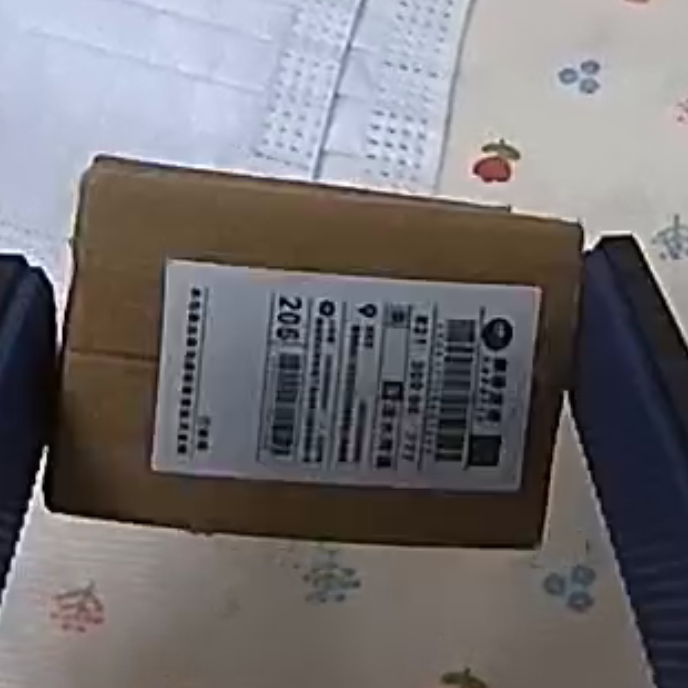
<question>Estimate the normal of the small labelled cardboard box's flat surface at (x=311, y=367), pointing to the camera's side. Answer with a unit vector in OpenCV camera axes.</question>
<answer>x=0.17, y=0.05, z=-0.99</answer>
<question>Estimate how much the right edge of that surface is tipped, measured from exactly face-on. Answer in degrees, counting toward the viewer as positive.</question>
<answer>-8</answer>
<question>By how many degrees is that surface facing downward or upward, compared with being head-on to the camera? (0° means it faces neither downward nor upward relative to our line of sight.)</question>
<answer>4 degrees down.</answer>
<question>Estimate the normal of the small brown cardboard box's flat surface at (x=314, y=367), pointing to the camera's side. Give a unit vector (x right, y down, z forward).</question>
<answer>x=0.17, y=0.05, z=-0.99</answer>
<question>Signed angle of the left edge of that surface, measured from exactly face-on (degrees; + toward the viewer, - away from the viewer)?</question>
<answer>8</answer>
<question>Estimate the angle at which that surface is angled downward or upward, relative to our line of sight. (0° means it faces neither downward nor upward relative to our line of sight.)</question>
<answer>4 degrees down.</answer>
